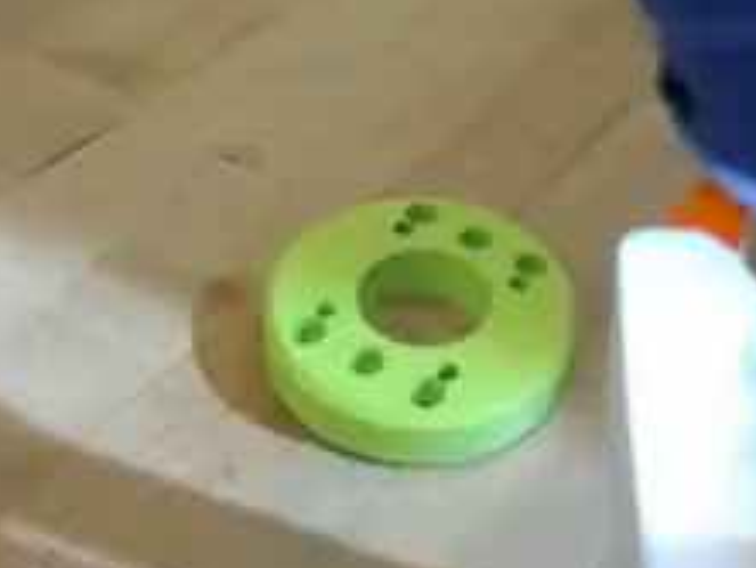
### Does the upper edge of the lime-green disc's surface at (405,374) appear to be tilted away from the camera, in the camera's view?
yes

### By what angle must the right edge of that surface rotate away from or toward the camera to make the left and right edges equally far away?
turn it toward the camera by 4 degrees

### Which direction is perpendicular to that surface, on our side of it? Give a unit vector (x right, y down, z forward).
[0.04, -0.64, -0.76]

